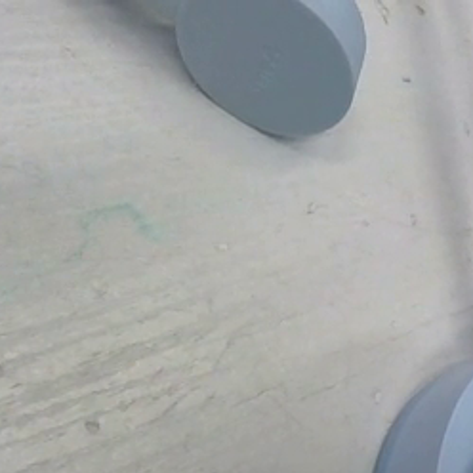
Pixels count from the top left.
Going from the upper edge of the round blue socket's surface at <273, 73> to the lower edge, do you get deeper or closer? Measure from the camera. Deeper
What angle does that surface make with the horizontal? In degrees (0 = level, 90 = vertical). 85°
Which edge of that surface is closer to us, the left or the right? Right
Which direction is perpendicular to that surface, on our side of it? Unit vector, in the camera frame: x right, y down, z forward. (-0.27, 0.74, -0.61)
